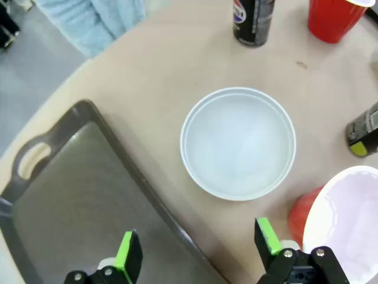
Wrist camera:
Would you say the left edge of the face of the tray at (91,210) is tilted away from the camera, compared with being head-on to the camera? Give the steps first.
Normal (right, down, forward): [-0.15, -0.24, -0.96]
Result: Yes

